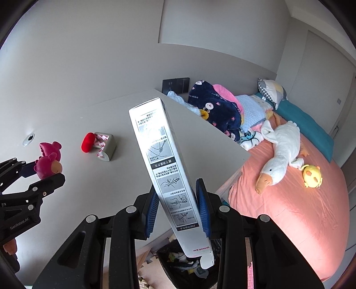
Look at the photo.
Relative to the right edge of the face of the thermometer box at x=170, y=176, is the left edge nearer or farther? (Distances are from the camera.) farther
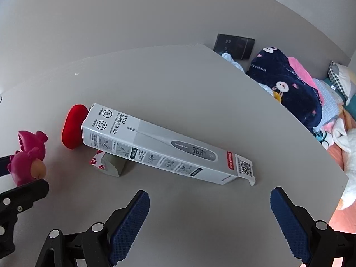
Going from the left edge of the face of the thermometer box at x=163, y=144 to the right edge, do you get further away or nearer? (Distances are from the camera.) further away
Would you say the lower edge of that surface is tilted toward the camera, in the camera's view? yes
